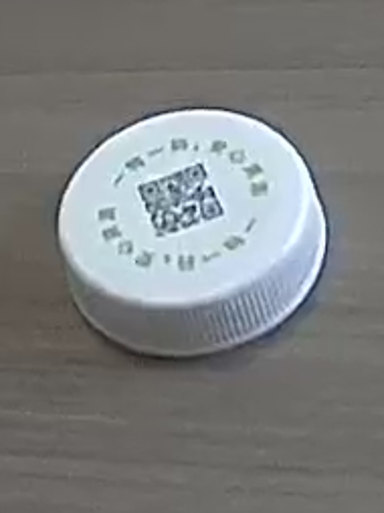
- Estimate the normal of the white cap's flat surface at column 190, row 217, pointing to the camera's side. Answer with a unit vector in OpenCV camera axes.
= x=-0.18, y=-0.58, z=-0.80
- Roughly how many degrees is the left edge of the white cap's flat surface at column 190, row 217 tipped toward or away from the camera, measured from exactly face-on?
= away from the camera by 13 deg
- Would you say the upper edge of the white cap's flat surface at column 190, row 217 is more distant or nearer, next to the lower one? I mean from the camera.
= more distant
